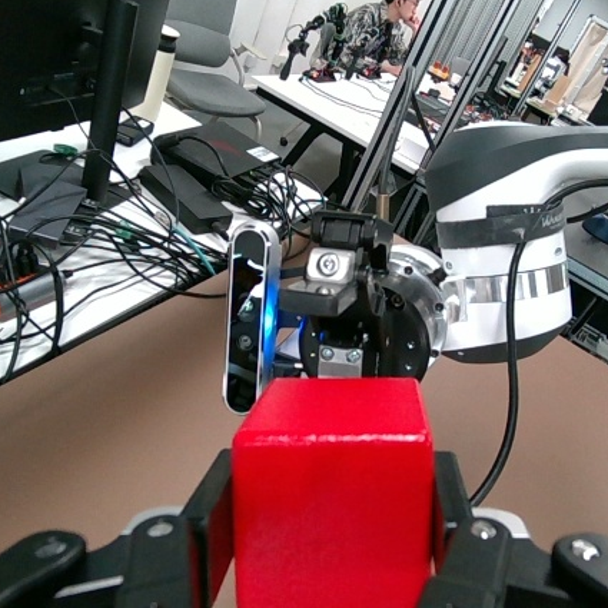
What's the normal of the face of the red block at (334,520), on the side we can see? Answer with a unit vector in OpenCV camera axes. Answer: [-0.08, 0.15, -0.99]
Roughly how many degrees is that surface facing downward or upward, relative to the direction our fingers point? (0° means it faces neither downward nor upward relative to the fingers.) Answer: 0 degrees
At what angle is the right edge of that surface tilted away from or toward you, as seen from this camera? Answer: 1 degree toward
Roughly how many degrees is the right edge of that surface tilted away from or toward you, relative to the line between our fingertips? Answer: 2 degrees away
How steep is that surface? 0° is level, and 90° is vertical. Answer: 68 degrees
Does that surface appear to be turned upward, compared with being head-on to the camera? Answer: no
